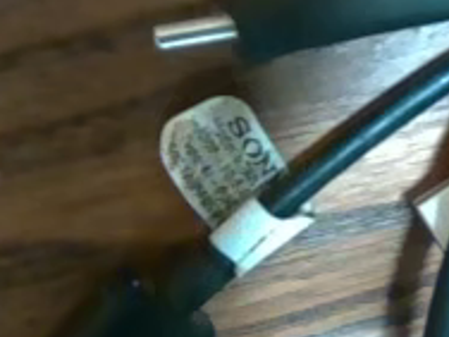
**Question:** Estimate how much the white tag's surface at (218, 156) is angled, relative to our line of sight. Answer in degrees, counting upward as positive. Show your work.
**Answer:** Normal (right, down, forward): x=0.04, y=0.29, z=-0.96
Result: -16

